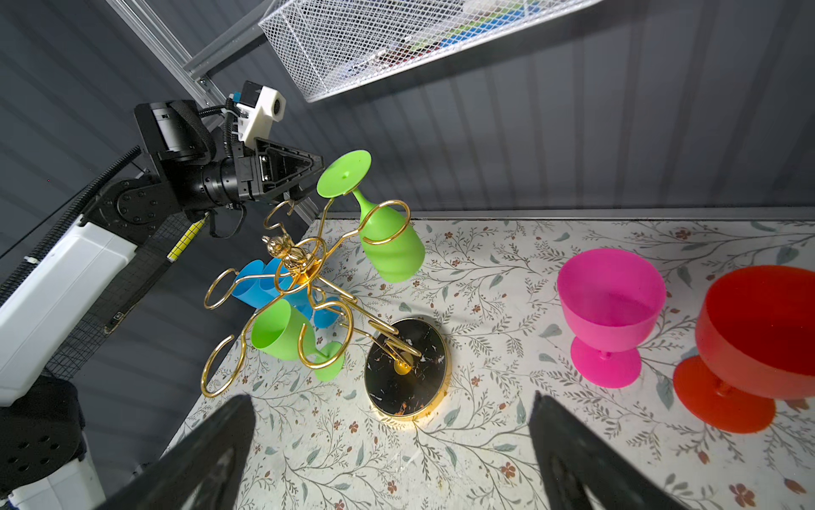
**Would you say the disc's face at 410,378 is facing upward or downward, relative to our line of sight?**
upward

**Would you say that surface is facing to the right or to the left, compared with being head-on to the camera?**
to the left

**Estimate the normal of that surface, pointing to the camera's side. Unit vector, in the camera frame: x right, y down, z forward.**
(-0.41, -0.59, -0.70)

